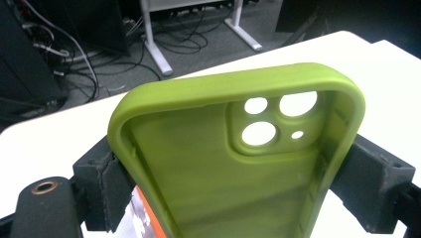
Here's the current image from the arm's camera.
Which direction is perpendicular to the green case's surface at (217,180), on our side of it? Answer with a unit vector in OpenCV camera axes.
(0.05, 0.54, -0.84)
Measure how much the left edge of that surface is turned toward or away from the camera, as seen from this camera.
Toward the camera by 7 degrees.
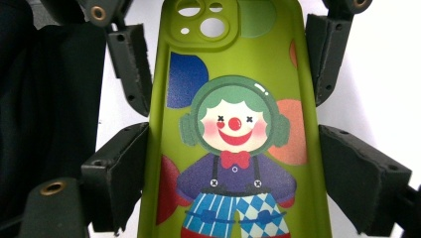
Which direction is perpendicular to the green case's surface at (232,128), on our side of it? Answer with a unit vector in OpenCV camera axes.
(0.02, -0.30, -0.95)
